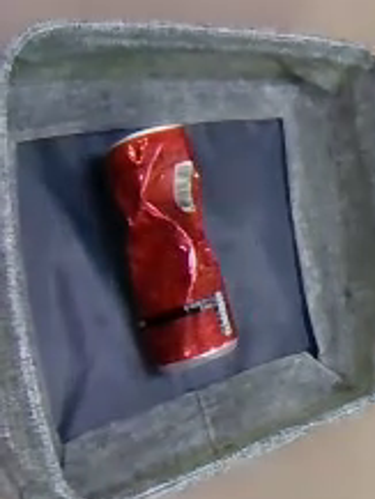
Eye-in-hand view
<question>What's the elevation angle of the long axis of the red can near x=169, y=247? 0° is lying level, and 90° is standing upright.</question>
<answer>0°</answer>
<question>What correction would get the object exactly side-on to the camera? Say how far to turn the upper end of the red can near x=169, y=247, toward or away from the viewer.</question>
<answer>0°</answer>
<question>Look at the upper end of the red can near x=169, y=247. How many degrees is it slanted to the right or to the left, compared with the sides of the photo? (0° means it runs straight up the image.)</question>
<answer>Left by 10°</answer>
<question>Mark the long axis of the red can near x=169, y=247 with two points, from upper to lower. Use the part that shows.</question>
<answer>x=151, y=128 and x=194, y=364</answer>
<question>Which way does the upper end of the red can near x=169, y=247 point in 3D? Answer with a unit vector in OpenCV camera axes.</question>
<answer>[-0.22, -0.98, 0.00]</answer>
